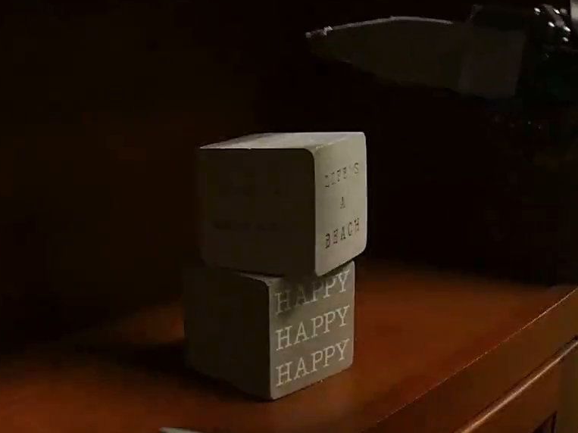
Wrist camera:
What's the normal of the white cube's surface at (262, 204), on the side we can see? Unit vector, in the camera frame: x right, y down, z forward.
x=-0.47, y=0.16, z=-0.87

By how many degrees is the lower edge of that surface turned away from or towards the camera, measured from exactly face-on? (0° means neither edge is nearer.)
10° away

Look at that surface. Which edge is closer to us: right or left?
right

